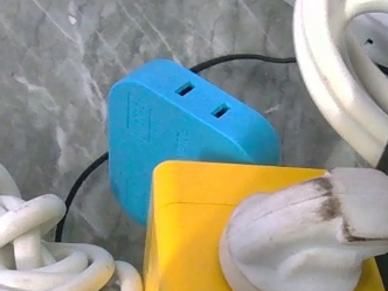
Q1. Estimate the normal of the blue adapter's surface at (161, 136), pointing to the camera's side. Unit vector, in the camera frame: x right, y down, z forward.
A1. x=-0.58, y=0.44, z=-0.69

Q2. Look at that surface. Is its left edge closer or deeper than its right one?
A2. Deeper.

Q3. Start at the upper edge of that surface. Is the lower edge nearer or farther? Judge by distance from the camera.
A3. Farther.

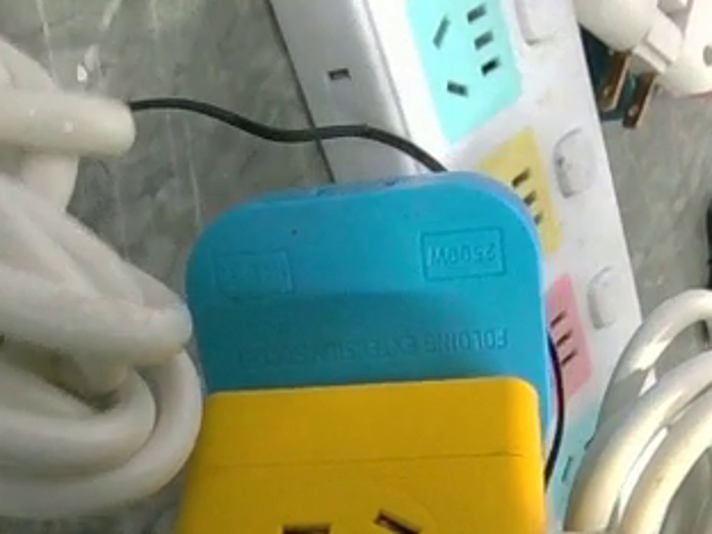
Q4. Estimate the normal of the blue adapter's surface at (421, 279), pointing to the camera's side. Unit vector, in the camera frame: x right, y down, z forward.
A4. x=-0.14, y=-0.09, z=-0.99

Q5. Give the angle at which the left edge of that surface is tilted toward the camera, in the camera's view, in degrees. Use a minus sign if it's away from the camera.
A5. -5

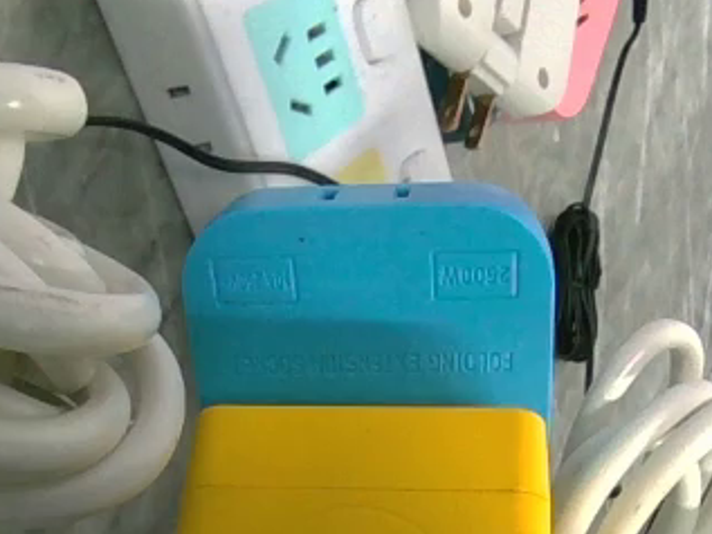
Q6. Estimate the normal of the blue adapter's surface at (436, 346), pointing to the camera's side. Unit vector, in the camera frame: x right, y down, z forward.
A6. x=-0.08, y=-0.01, z=-1.00

